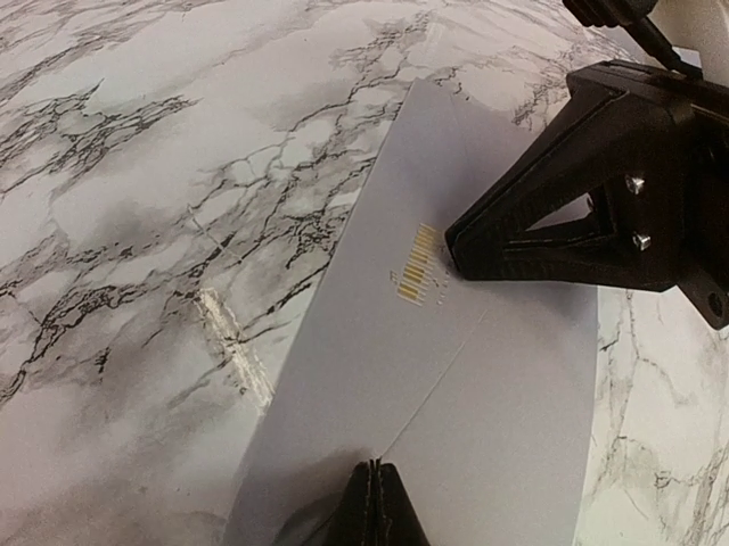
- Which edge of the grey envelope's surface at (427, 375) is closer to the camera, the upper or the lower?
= Lower
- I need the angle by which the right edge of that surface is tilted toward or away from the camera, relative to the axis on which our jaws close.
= 15° away
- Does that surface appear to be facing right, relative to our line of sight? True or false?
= True
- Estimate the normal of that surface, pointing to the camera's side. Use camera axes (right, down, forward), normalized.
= [0.23, -0.45, -0.86]
